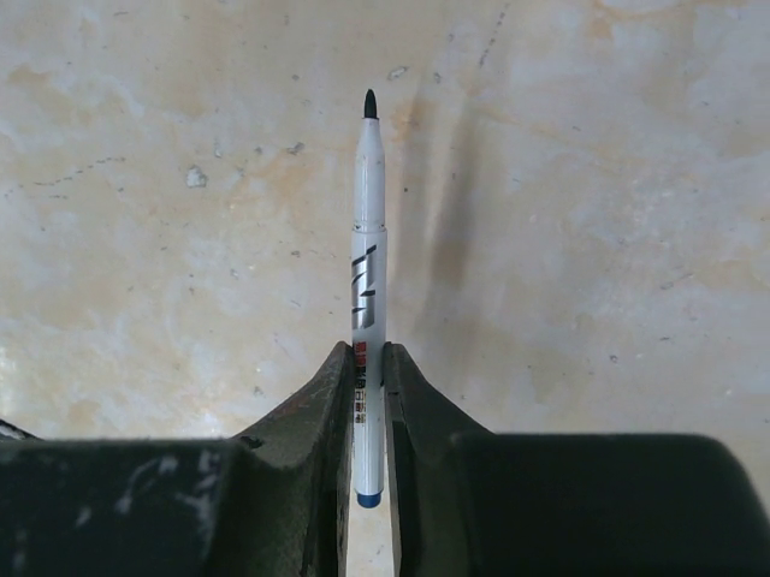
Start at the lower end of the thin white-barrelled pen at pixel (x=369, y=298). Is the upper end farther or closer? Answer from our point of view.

closer

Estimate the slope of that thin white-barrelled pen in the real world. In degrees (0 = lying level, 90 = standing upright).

3°

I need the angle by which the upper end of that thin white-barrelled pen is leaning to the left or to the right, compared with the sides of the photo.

1° to the right

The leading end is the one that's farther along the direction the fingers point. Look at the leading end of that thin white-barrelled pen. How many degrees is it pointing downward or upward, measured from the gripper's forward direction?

54° upward

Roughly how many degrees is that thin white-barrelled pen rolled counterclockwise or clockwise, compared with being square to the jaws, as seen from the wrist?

0°

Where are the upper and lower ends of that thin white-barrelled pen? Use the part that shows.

(x=371, y=90) and (x=367, y=507)

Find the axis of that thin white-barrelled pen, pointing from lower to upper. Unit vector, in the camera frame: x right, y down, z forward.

[0.02, -0.97, -0.24]

